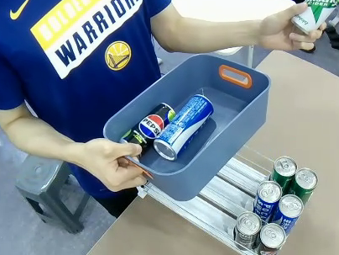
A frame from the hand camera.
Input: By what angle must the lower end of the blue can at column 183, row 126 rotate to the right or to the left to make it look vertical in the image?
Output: Turn it right by 40 deg
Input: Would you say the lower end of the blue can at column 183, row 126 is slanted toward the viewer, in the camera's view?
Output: Yes
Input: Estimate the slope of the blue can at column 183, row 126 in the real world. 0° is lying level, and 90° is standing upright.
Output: 1 deg
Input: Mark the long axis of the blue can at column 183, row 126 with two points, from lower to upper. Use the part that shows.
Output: column 160, row 155 and column 207, row 98
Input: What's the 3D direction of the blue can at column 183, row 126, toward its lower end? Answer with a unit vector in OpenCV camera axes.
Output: (-0.59, 0.69, -0.43)
